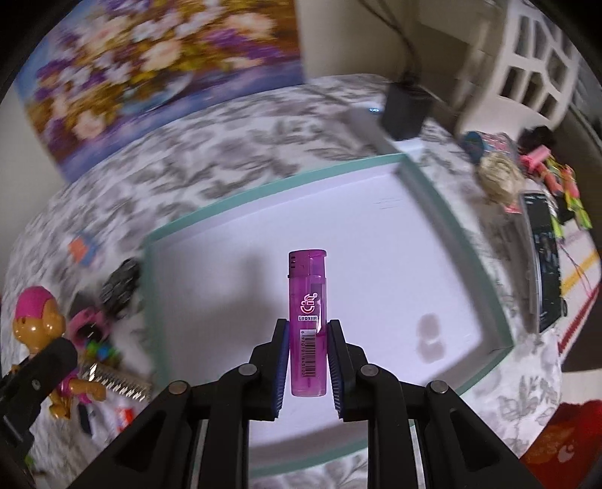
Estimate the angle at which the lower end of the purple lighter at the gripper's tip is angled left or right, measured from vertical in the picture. 2° right
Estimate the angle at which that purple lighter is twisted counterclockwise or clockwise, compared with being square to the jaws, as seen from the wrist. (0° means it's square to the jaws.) 2° counterclockwise
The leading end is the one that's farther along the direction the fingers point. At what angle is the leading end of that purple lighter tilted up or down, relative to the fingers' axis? 63° up
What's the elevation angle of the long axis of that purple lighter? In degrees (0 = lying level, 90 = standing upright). 10°
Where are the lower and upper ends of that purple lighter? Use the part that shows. (308, 397) and (304, 249)
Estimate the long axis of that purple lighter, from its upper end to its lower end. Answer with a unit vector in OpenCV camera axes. x=0.02, y=0.96, z=-0.30
